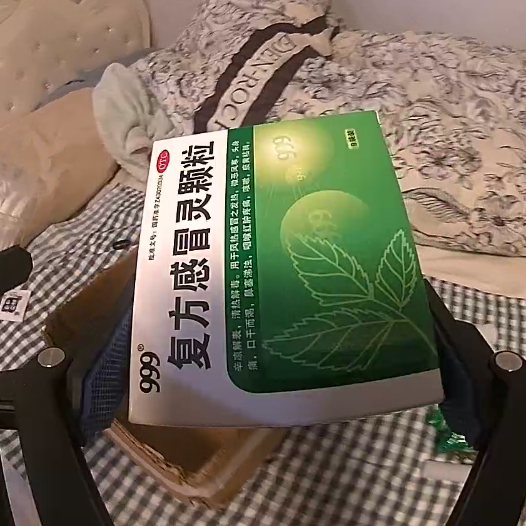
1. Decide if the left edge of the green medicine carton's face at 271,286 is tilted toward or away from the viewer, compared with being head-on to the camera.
Away from the viewer
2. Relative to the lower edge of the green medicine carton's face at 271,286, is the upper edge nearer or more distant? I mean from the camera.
More distant
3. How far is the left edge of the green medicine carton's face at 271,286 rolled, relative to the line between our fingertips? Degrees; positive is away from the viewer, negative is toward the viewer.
8
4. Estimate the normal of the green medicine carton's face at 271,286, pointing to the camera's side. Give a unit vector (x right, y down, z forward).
[-0.18, -0.39, -0.90]
